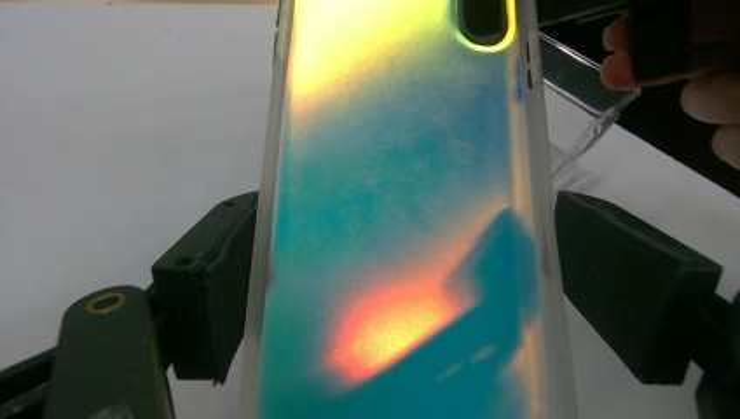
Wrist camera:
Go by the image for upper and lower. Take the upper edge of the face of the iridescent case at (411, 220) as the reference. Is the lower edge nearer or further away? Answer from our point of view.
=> Nearer
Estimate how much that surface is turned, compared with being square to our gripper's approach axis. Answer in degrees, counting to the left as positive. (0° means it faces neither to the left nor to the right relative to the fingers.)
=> -3
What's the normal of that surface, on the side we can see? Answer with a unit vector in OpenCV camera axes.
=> (0.05, -0.25, -0.97)
